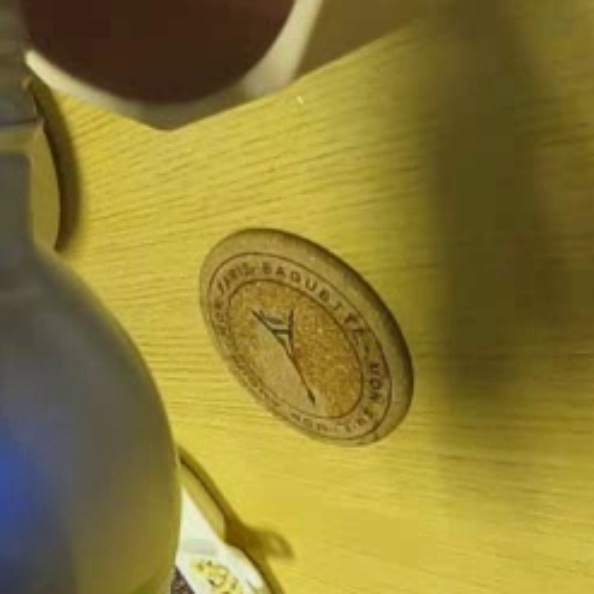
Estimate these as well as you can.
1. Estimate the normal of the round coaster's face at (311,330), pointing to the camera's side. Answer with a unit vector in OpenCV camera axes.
x=-0.57, y=0.48, z=-0.67
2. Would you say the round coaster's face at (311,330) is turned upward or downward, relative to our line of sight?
Downward.
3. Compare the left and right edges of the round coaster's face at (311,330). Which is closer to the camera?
The right edge.
